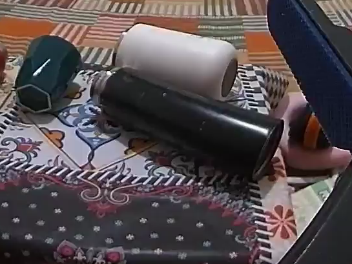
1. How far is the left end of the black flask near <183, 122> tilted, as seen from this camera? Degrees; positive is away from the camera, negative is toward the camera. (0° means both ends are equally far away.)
27
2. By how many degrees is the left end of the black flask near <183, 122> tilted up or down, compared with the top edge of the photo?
up by 21°
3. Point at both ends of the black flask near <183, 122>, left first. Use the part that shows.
<90, 81> and <278, 154>
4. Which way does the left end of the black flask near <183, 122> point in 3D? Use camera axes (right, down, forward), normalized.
[-0.82, -0.38, 0.43]
